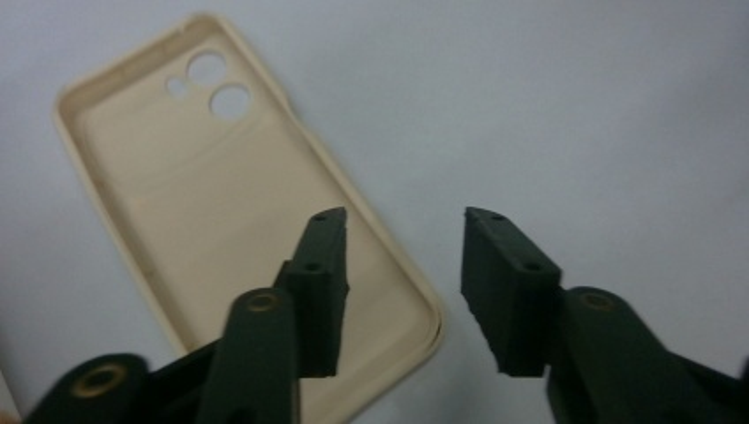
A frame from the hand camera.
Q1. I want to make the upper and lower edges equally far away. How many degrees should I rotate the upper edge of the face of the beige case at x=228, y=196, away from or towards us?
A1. turn it 20 degrees towards us

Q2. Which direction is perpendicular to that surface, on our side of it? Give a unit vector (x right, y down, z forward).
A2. [0.00, -0.29, -0.96]

